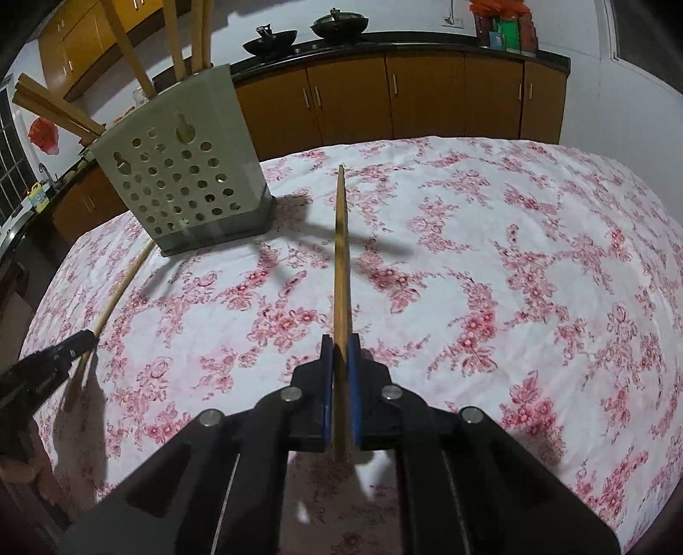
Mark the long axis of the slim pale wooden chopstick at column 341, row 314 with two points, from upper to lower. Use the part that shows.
column 341, row 165 and column 341, row 462
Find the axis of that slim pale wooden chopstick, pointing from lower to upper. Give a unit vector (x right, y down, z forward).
x=0.00, y=-0.76, z=0.65
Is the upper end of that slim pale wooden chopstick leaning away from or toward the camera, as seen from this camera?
away
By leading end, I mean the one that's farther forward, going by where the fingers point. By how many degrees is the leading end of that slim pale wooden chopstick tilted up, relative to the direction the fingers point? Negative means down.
35
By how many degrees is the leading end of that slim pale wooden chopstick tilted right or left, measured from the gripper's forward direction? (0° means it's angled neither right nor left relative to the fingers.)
0 deg
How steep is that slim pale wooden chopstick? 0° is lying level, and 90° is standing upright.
0 deg
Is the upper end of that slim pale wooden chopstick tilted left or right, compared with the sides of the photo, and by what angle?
0 deg
